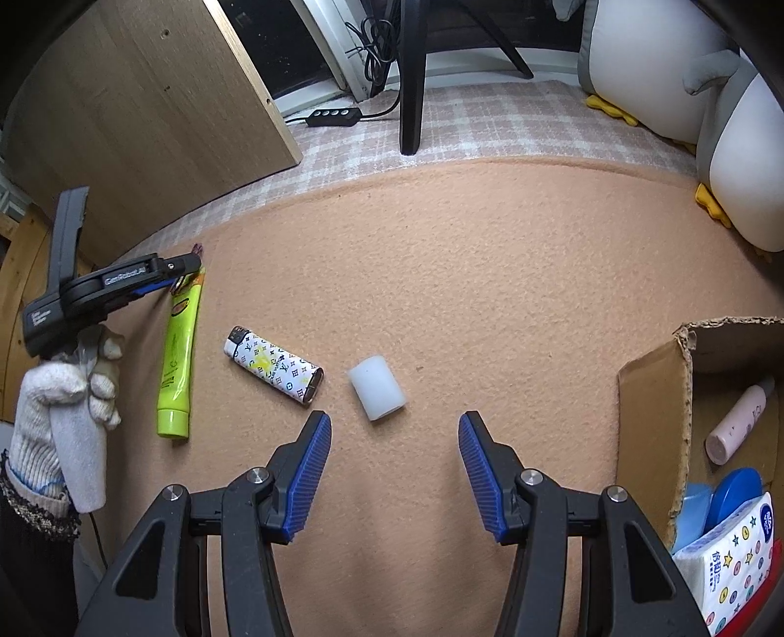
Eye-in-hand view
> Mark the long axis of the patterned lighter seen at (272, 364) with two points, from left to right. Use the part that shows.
(228, 335) and (317, 392)
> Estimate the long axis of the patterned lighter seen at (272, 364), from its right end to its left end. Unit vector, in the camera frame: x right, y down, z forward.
[-0.85, -0.33, 0.41]
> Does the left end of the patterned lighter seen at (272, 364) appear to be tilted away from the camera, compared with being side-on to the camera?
Yes.
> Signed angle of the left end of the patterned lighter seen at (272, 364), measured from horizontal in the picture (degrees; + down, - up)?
-32
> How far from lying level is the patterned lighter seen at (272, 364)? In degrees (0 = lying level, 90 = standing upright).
0°.
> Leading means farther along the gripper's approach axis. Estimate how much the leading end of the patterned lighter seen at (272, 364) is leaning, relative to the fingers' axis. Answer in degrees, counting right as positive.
-62
